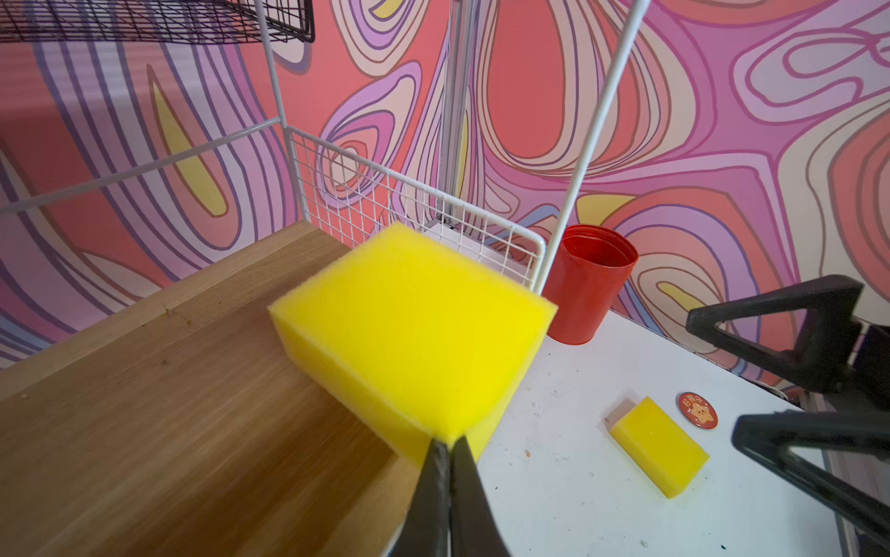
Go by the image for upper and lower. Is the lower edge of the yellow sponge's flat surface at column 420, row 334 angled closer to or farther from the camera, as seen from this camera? closer to the camera
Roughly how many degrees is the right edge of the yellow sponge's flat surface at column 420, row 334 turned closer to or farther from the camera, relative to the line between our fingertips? 2° farther from the camera
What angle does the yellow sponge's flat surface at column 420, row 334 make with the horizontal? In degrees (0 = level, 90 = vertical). 1°
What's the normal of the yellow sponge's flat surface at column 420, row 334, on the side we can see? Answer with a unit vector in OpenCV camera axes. [0.03, -0.74, -0.68]
